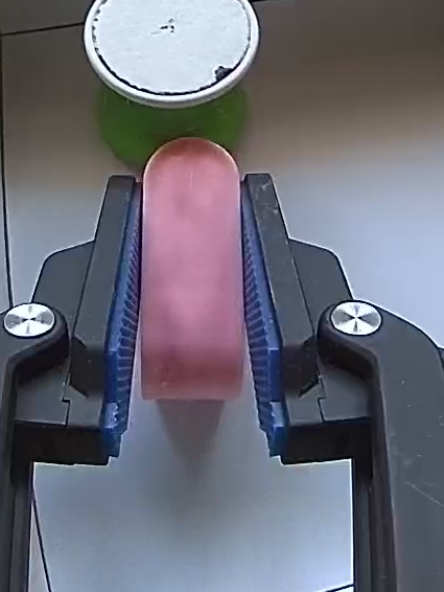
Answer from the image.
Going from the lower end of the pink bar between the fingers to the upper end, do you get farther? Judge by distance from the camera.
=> yep
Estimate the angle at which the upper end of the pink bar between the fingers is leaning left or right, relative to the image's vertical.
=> right by 1°
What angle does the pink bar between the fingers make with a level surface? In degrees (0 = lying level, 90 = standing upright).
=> 6°
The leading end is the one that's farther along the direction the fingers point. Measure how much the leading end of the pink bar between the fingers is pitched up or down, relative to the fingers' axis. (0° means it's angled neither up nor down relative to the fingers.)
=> up by 42°
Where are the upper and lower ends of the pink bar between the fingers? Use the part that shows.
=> 192,137 and 190,401
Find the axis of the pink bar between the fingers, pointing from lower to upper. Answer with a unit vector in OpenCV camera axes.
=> x=-0.01, y=-0.99, z=0.15
